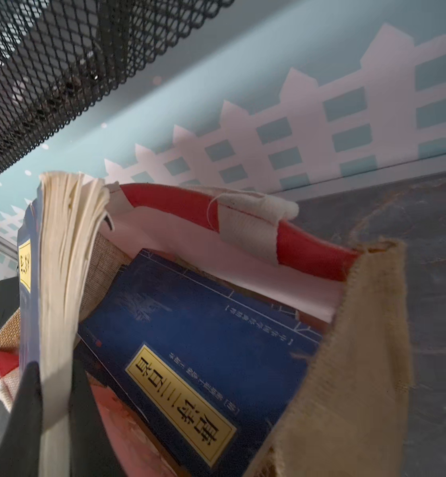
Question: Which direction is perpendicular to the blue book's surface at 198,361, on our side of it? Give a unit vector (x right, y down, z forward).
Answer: (-0.24, -0.59, -0.77)

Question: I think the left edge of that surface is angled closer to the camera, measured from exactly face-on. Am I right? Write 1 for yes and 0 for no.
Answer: 0

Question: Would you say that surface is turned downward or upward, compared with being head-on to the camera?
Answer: up

